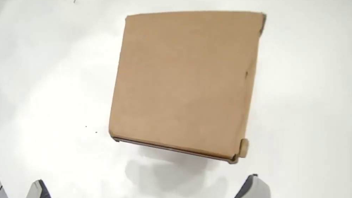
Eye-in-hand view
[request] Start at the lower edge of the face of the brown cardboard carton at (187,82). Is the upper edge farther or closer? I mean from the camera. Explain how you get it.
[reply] Normal (right, down, forward): [-0.09, -0.32, -0.94]
Result: farther
